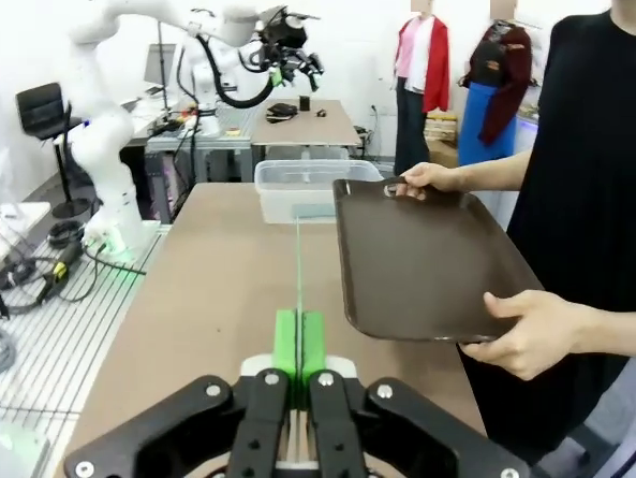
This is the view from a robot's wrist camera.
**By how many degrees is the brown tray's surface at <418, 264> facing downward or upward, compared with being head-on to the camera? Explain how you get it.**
Normal (right, down, forward): [0.05, -0.85, -0.53]
Result: 56° up

